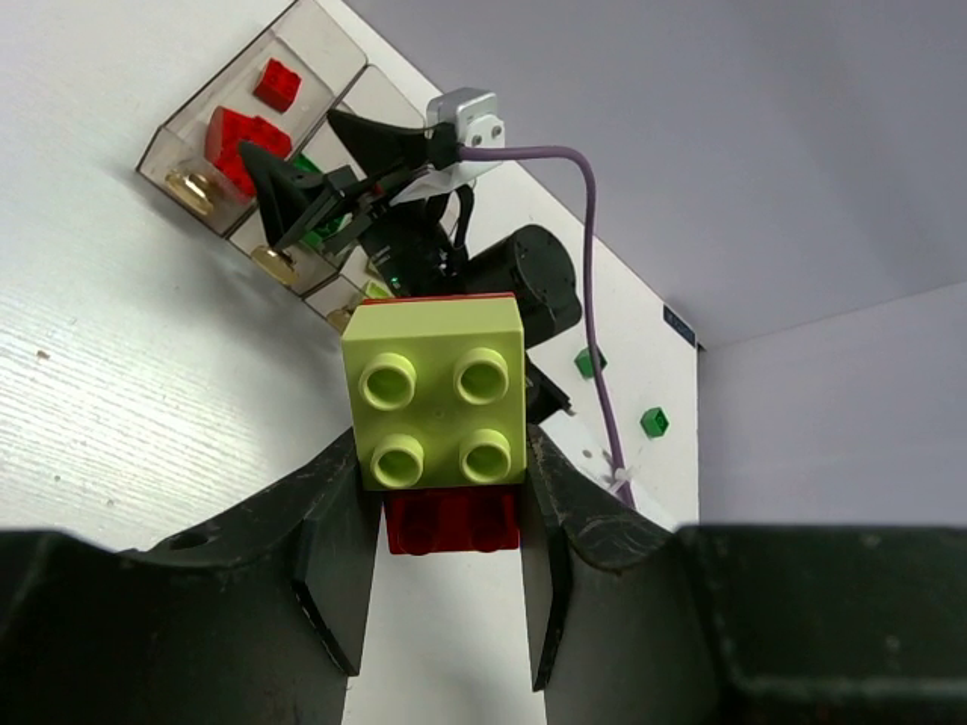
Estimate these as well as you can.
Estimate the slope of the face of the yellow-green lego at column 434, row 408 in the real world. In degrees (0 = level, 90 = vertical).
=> 54°
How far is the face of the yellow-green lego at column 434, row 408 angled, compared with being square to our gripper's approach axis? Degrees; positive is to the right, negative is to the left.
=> 3
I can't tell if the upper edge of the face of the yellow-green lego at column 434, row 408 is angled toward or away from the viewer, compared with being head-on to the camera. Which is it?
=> Toward the viewer
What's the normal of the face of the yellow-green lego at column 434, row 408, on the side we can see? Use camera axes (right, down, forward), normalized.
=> x=0.05, y=0.36, z=-0.93
